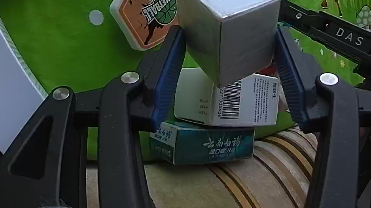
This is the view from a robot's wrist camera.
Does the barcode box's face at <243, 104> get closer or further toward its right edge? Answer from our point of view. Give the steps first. Normal (right, down, forward): [0.58, 0.09, -0.81]
Result: further
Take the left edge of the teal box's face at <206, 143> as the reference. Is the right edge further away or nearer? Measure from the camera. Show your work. Normal (right, down, forward): [0.54, 0.22, -0.82]
Result: further away
